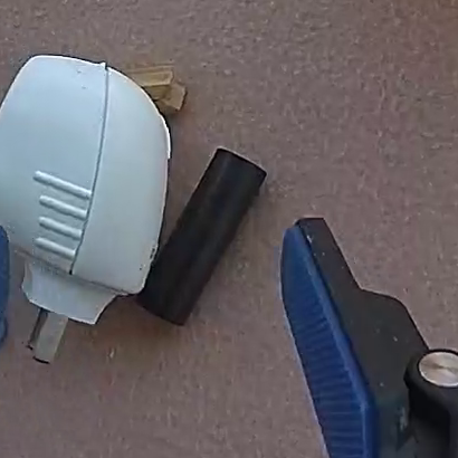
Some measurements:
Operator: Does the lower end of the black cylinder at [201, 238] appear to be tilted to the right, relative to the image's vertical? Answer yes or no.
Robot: no
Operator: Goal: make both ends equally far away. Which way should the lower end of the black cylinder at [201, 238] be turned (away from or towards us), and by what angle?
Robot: 0 degrees
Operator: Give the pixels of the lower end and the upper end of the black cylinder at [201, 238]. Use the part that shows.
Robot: [158, 317] and [241, 158]
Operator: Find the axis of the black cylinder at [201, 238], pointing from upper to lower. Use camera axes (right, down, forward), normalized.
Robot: (-0.45, 0.89, -0.02)
